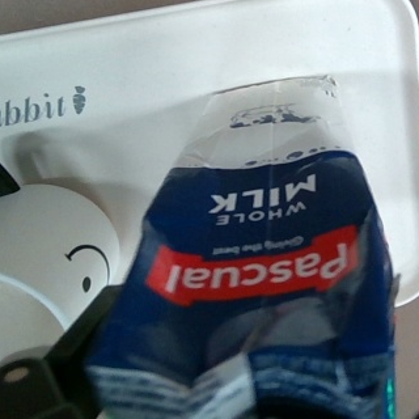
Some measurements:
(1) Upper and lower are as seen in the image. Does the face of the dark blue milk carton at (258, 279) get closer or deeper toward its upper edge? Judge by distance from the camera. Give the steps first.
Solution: Normal (right, down, forward): [-0.19, -0.83, -0.53]
Result: deeper
